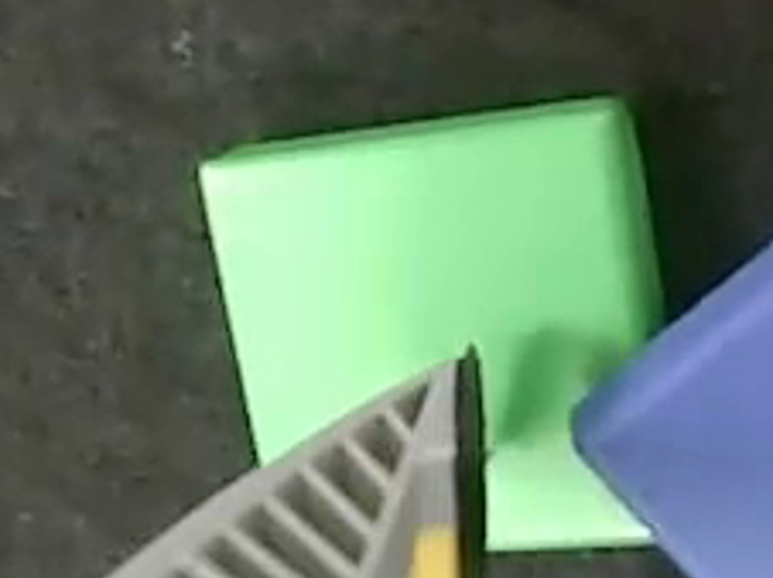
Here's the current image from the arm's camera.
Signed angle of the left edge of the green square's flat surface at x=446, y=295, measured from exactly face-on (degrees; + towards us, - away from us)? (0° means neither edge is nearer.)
-21

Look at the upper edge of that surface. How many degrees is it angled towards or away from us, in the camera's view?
Towards us by 16 degrees.

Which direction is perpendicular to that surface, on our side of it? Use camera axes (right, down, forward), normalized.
(-0.38, 0.26, -0.89)

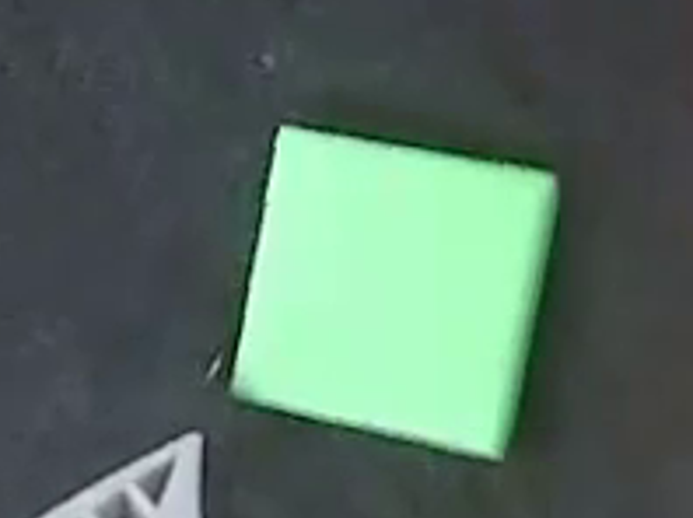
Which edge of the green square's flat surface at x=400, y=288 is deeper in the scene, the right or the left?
The left edge.

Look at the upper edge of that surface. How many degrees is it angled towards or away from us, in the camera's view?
Towards us by 4 degrees.

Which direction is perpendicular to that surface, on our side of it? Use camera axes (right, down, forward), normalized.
(-0.25, 0.05, -0.97)

